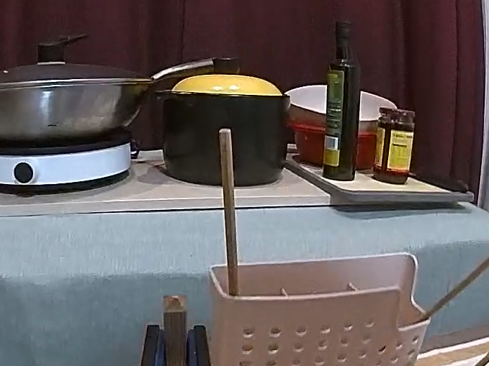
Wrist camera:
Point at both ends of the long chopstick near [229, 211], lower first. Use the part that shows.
[233, 295] and [224, 128]

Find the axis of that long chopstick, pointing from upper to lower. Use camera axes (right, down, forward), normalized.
(0.03, 0.90, 0.44)

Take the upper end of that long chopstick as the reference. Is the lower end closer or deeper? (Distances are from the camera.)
deeper

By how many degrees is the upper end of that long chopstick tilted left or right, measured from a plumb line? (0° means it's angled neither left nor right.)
5 degrees left

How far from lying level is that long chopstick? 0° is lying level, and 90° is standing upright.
75 degrees

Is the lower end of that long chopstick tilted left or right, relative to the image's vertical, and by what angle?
3 degrees right

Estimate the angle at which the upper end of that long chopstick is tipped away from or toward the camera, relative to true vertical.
14 degrees toward the camera

